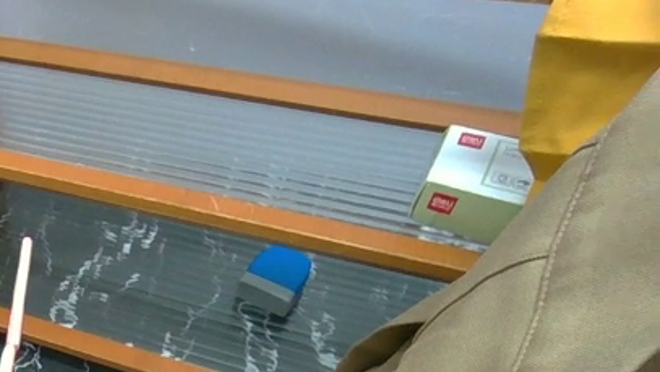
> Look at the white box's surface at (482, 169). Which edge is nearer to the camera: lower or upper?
lower
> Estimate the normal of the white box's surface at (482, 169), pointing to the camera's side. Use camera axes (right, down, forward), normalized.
x=0.18, y=-0.73, z=-0.66
